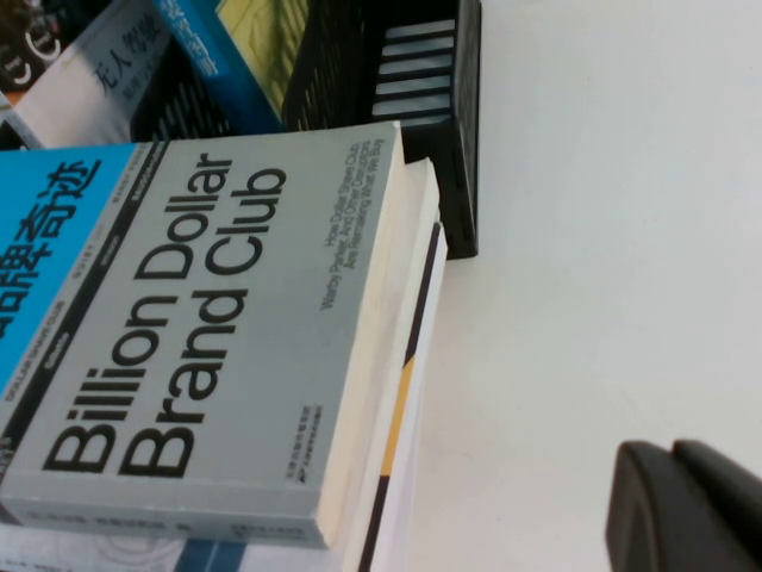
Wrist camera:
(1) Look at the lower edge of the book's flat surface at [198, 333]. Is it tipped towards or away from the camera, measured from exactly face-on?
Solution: Towards.
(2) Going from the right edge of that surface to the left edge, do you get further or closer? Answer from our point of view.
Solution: Further.
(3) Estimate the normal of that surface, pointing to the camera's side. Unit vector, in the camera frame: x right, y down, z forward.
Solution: [-0.20, -0.63, -0.75]
